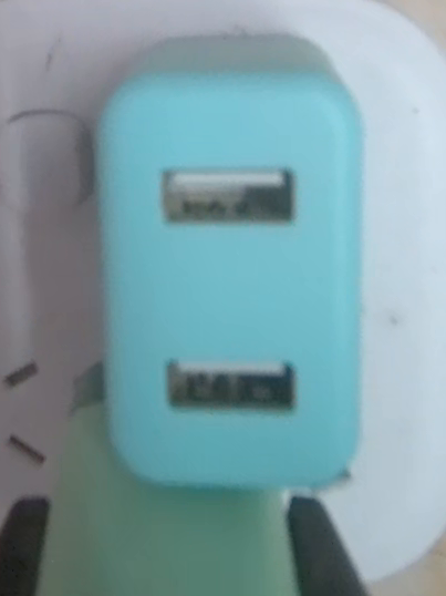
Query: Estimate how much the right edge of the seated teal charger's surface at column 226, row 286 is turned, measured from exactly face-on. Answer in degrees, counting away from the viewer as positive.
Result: -2
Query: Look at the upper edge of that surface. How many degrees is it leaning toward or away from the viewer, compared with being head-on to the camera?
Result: toward by 21°
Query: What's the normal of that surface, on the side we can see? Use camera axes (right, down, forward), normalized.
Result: x=-0.04, y=0.38, z=-0.93
